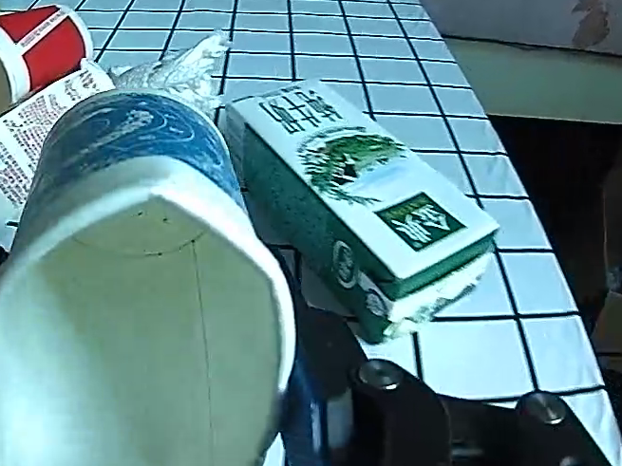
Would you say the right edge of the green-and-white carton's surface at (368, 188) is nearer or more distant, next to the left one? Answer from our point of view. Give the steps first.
Normal (right, down, forward): [0.09, -0.72, -0.69]
Result: More distant
